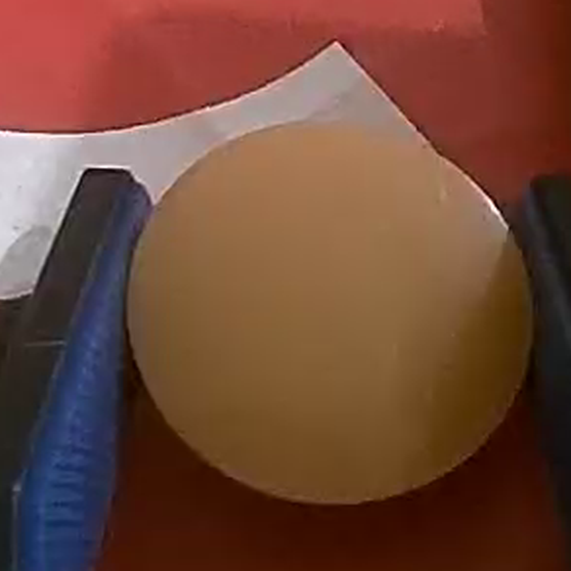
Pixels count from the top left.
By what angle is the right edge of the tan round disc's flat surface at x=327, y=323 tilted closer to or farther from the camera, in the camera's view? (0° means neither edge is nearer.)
Farther by 2 degrees
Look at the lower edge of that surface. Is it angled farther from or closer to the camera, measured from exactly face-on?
Closer
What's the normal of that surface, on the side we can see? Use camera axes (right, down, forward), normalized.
(-0.01, -0.17, -0.98)
